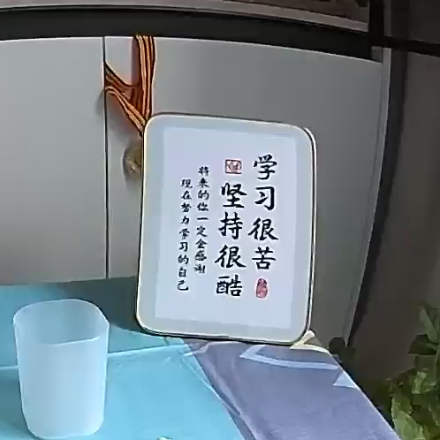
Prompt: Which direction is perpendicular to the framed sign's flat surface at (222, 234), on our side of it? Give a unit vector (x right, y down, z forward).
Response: x=0.11, y=-0.11, z=-0.99

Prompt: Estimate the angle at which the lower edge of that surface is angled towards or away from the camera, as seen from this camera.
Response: Towards by 5 deg

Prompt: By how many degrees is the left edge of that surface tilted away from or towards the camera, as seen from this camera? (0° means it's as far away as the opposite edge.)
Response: Towards by 6 deg

